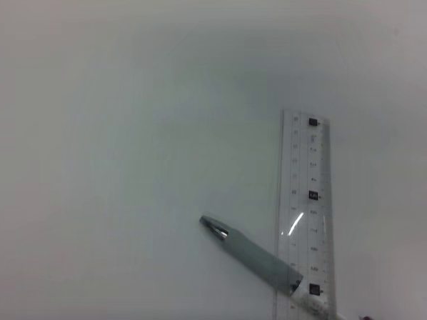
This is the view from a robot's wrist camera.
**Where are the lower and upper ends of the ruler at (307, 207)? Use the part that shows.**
(312, 313) and (303, 109)

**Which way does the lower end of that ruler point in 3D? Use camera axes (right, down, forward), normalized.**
x=-0.06, y=0.89, z=-0.46

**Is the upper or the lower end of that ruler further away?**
Upper.

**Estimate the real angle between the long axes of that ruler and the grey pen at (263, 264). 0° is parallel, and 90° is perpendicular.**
57°.

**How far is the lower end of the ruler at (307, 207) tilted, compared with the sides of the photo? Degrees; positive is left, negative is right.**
-3

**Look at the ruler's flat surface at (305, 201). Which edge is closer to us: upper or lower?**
Lower.

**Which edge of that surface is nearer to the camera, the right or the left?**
Left.

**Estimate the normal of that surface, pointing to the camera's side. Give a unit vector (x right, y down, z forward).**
x=0.12, y=-0.45, z=-0.89

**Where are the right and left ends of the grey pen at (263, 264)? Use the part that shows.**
(332, 318) and (201, 216)

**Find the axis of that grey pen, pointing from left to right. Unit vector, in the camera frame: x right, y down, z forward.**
x=0.80, y=0.58, z=-0.16

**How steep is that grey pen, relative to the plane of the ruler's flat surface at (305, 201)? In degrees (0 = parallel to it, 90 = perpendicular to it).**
2°.

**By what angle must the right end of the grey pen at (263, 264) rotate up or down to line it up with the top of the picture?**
Turn it 38° up.

